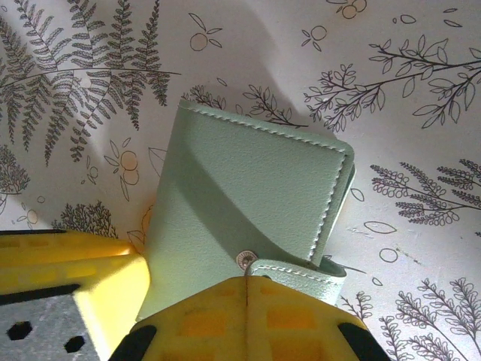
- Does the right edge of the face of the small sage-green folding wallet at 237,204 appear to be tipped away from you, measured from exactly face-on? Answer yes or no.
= No
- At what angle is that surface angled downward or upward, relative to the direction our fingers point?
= Up by 20°
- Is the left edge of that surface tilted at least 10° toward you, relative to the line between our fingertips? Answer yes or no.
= No
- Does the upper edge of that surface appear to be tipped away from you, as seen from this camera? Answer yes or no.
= No
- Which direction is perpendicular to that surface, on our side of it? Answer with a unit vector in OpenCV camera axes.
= [-0.33, 0.09, -0.94]
